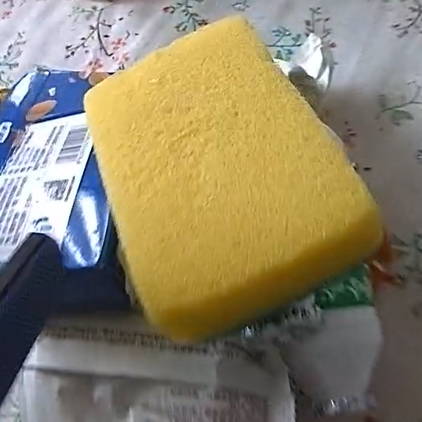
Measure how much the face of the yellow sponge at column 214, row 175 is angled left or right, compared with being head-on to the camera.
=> Left by 21 degrees.
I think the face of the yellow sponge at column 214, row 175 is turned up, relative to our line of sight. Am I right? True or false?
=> True.
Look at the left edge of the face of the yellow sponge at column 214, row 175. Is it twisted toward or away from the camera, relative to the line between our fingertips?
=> Away from the camera.
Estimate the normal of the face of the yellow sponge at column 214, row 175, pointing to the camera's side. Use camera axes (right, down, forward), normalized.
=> (-0.32, -0.44, -0.84)
